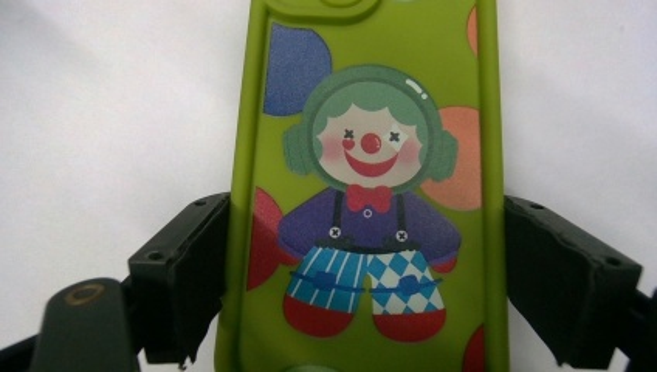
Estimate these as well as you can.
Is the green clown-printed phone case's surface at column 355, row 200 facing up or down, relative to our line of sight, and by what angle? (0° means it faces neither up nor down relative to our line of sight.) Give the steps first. Normal (right, down, forward): x=-0.02, y=-0.17, z=-0.99
Result: 7° up
